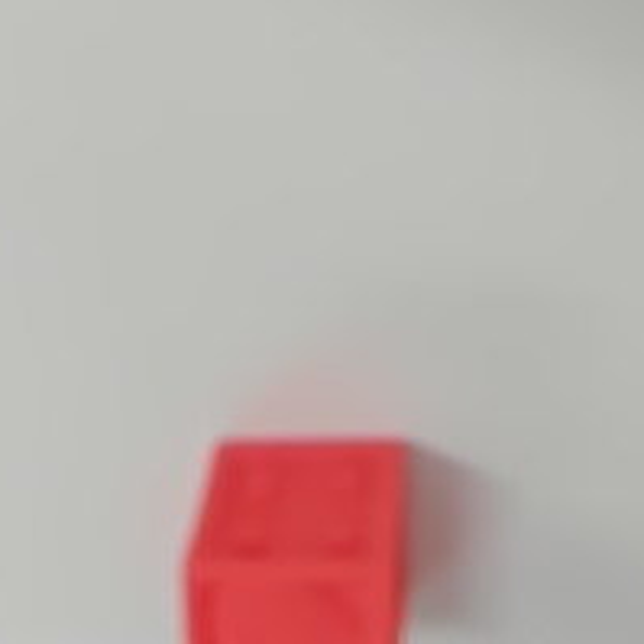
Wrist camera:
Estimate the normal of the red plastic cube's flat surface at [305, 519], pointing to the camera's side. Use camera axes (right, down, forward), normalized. (-0.04, -0.85, -0.52)
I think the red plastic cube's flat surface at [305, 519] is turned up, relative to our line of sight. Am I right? yes
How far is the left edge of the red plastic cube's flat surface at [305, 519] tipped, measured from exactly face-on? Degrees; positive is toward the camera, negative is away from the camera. -4
